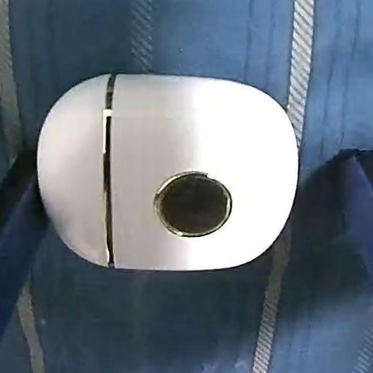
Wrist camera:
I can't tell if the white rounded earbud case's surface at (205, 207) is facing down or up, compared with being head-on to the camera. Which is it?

Down.

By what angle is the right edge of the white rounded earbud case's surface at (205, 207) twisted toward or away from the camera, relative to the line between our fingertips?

3 deg away from the camera.

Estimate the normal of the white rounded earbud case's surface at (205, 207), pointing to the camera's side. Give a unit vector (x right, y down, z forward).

x=0.05, y=0.46, z=-0.88

